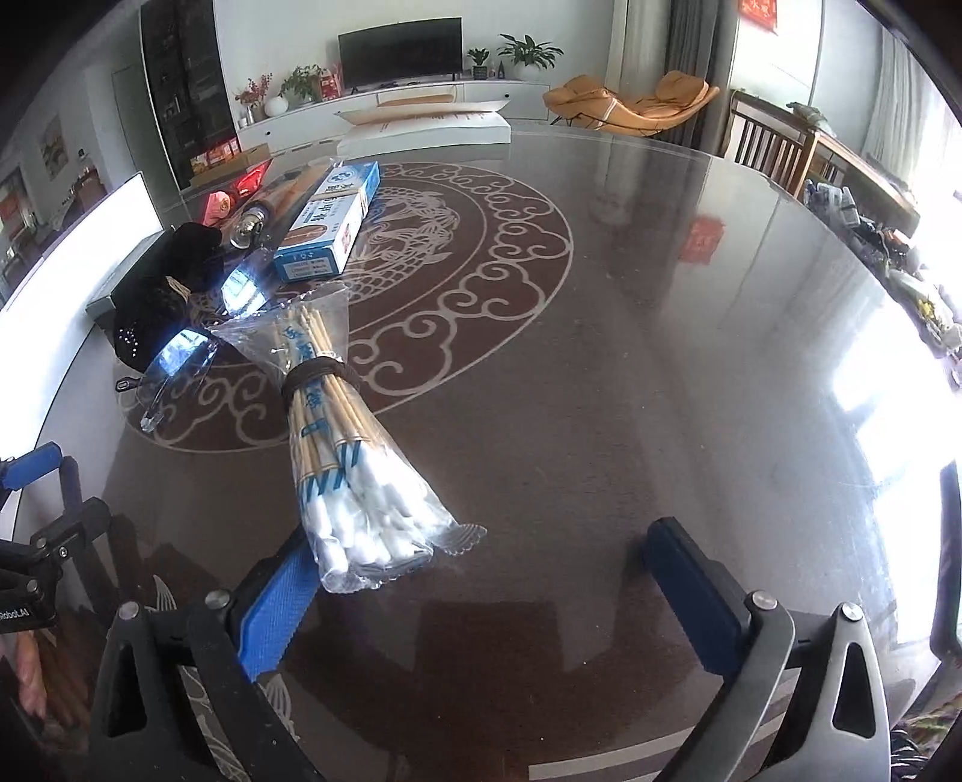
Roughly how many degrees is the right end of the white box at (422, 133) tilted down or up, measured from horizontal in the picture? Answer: up by 7 degrees
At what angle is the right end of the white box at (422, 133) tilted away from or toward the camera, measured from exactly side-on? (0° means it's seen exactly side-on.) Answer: away by 1 degree
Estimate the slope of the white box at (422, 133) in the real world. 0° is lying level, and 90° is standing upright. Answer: 1 degree
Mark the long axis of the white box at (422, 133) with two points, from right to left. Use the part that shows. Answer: (510, 127) and (336, 149)
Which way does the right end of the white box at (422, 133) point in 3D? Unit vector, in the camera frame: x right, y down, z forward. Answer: x=0.99, y=-0.15, z=0.08
